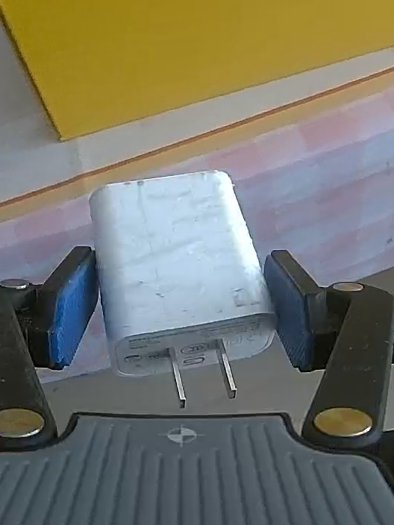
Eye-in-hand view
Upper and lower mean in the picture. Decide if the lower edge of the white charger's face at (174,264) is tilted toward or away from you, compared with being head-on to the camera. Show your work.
Normal (right, down, forward): (-0.01, -0.55, -0.83)
Result: toward
